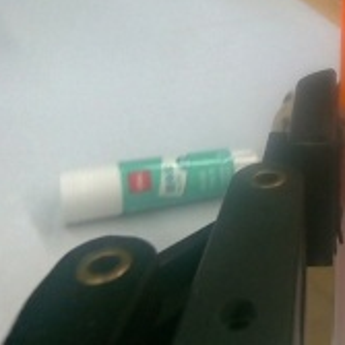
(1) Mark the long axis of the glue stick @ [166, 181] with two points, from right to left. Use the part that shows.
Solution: [258, 162] and [61, 202]
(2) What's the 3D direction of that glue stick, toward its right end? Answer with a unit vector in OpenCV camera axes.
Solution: (0.96, -0.17, 0.23)
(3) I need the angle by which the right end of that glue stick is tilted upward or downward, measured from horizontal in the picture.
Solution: upward by 11 degrees
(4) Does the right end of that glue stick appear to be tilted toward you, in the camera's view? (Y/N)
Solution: N
